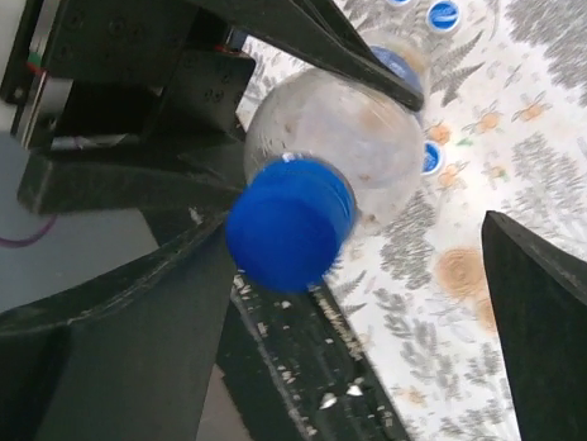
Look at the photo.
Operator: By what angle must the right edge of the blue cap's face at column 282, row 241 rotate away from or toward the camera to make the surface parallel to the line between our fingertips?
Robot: turn it away from the camera by 8°
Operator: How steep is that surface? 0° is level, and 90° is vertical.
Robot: 25°
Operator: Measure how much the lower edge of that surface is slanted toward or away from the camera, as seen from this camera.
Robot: away by 29°
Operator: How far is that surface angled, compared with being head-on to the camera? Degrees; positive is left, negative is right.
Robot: 19
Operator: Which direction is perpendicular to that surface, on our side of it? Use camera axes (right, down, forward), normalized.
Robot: (-0.27, 0.43, -0.86)
